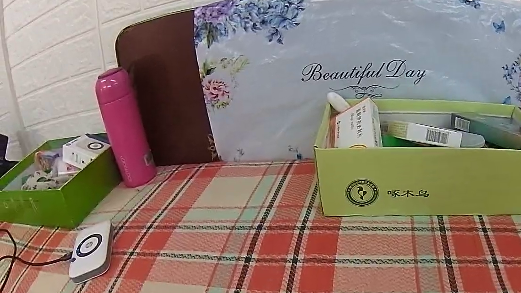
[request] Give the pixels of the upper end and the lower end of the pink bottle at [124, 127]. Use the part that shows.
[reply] [109, 69] and [143, 184]
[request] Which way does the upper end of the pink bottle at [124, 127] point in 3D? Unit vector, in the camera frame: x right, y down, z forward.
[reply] (-0.17, -0.89, -0.42)
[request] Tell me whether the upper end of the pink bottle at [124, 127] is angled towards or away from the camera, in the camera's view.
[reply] towards the camera
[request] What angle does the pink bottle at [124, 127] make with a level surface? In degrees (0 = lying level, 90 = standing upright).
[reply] 90 degrees
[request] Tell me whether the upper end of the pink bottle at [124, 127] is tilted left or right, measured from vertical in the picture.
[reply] left
